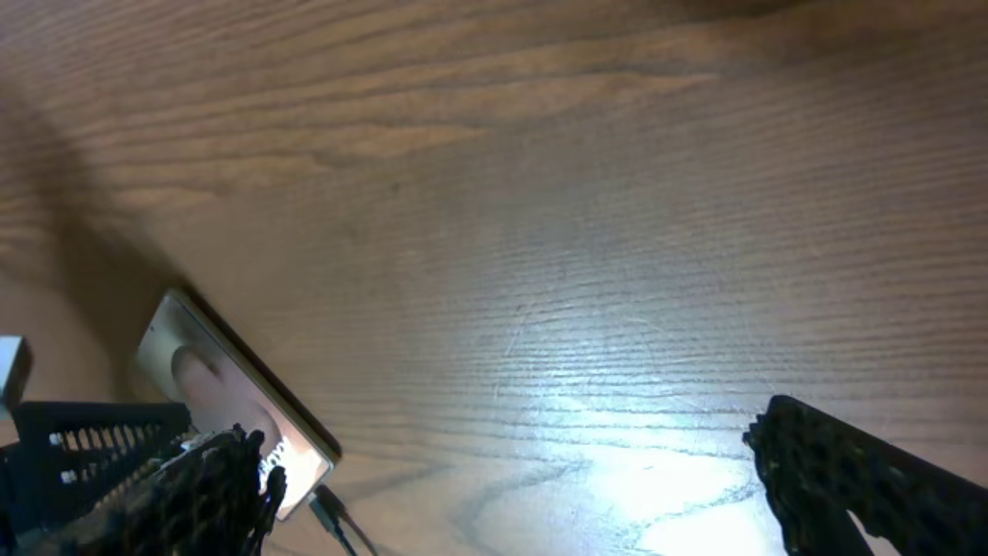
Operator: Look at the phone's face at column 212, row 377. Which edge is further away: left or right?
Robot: The left edge
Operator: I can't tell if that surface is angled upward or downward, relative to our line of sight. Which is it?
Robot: Downward
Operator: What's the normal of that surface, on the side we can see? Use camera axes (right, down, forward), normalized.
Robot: [-0.32, 0.23, -0.92]
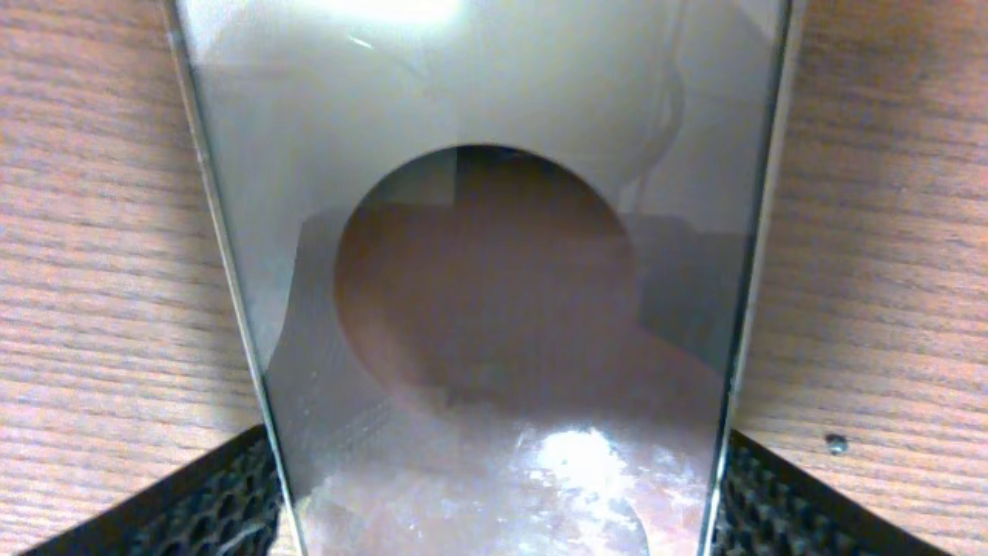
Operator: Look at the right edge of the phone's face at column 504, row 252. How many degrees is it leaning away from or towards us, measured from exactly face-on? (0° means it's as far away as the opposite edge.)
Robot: 0 degrees
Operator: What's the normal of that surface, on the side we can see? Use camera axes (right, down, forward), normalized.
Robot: [-0.02, 0.35, -0.94]
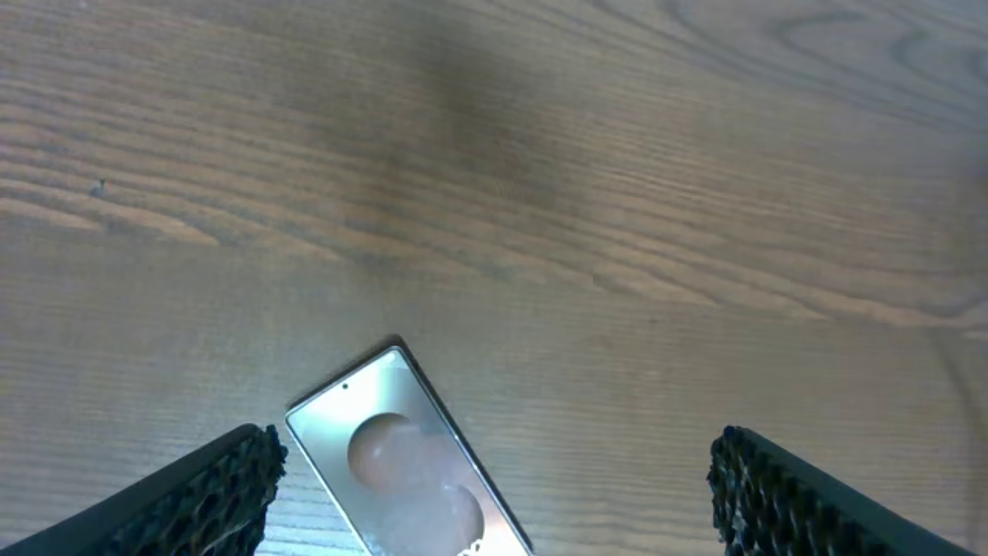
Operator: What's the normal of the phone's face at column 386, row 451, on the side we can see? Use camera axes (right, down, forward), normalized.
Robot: [0.25, -0.03, -0.97]
